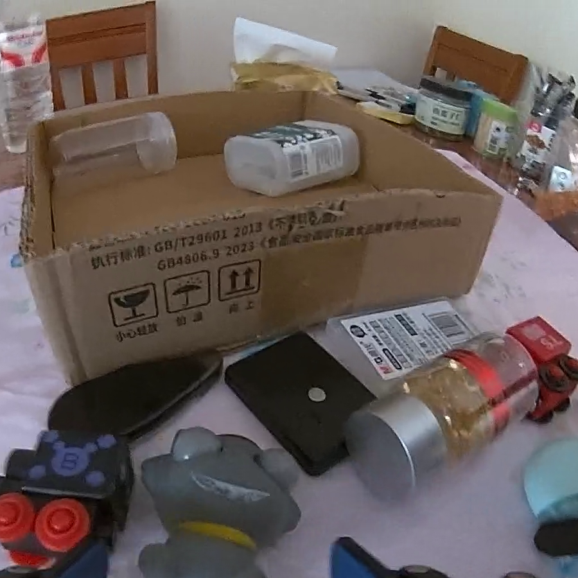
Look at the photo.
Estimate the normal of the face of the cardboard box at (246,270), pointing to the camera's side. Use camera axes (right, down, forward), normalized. [0.43, 0.57, -0.70]
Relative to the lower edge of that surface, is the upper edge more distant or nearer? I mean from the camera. Nearer.
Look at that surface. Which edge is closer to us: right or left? Left.
